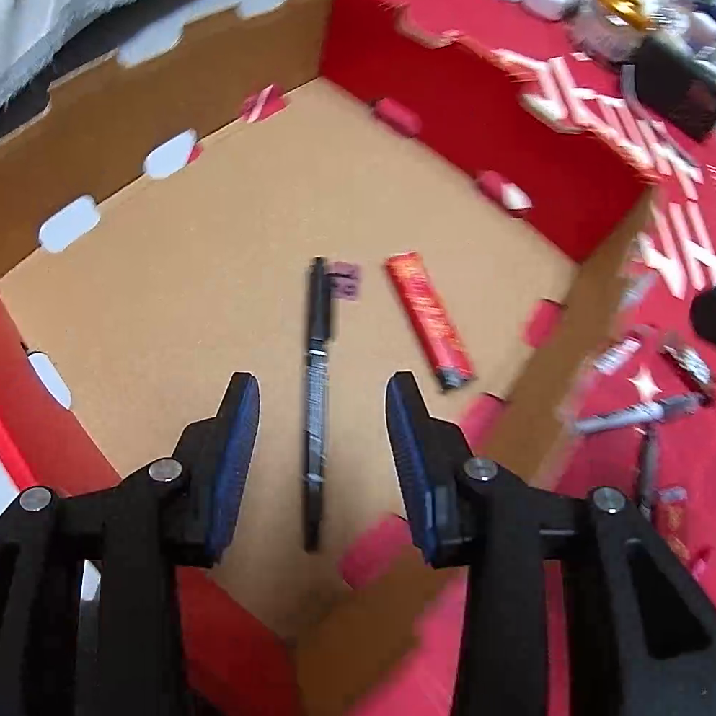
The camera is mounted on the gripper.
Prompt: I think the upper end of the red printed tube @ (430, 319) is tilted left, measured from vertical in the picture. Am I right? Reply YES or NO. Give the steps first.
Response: Ends: upper (398, 252); lower (460, 386)
Result: YES

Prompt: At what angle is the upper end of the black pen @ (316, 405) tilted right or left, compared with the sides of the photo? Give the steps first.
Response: Ends: upper (321, 257); lower (310, 552)
Result: 2° right

